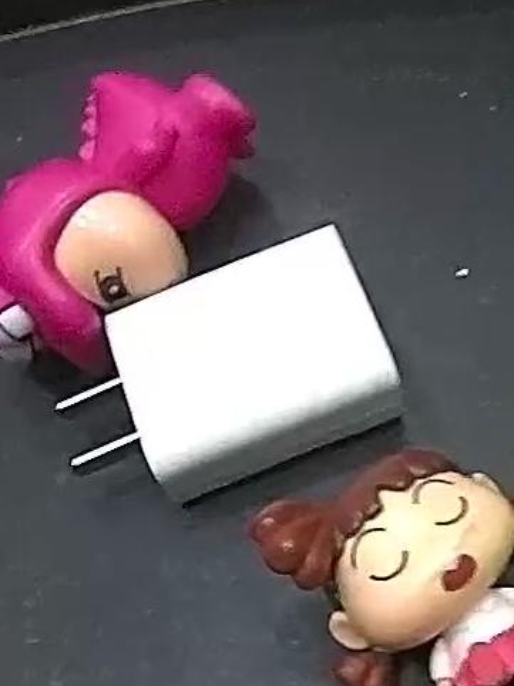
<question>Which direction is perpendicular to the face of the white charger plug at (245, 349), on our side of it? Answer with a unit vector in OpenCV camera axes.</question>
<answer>(-0.17, -0.45, -0.87)</answer>
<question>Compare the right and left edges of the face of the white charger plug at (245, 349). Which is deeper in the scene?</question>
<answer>left</answer>
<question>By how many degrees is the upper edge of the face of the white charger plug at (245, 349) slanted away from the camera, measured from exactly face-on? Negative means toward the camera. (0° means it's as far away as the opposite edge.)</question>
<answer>27</answer>
